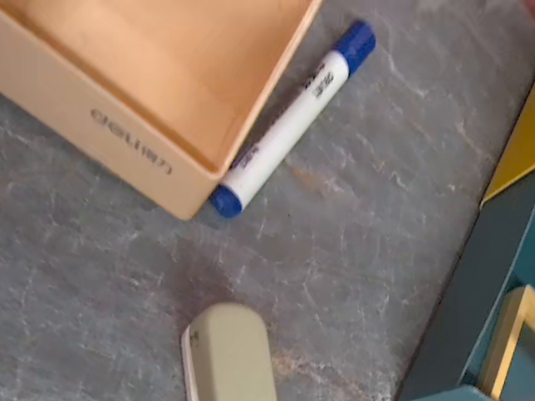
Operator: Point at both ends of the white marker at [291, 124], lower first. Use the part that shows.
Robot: [219, 214] and [371, 26]
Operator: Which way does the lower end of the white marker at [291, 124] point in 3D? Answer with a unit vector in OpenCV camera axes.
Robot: [-0.55, 0.61, -0.57]
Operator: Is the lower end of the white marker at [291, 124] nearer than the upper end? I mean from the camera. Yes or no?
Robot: Yes
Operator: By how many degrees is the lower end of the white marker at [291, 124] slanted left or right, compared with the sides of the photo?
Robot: 39 degrees left
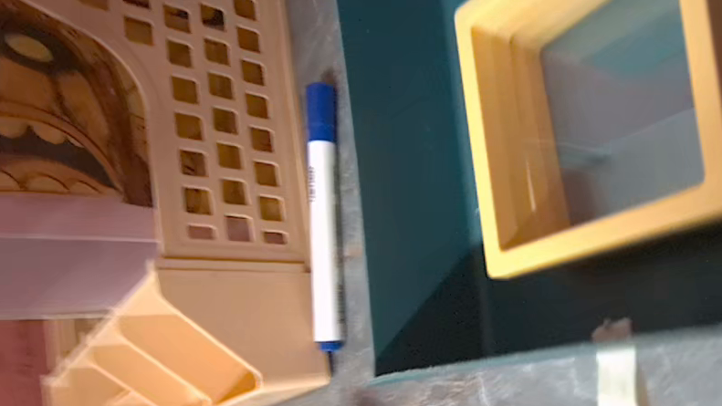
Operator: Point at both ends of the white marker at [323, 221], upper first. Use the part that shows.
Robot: [319, 82] and [327, 351]
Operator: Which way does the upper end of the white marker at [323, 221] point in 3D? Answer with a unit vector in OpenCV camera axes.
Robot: [-0.01, -0.98, 0.17]
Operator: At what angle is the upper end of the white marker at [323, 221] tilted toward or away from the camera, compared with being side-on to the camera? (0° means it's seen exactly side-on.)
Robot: 9 degrees away
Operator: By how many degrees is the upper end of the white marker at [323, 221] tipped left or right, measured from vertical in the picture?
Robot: 2 degrees left
